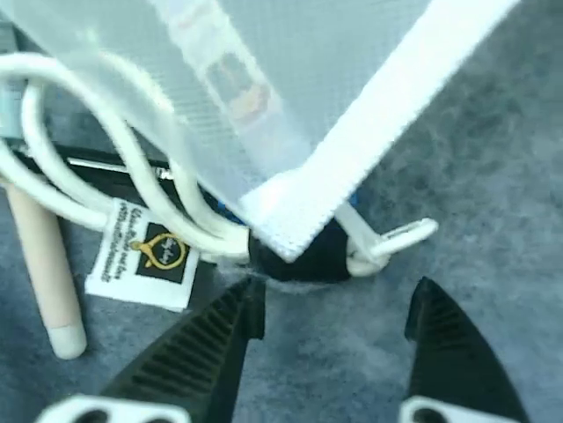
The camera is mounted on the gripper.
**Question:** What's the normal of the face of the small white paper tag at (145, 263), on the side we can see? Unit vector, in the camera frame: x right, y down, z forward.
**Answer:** [0.33, 0.01, -0.94]

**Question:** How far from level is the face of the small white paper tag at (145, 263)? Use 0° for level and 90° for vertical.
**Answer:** 33 degrees

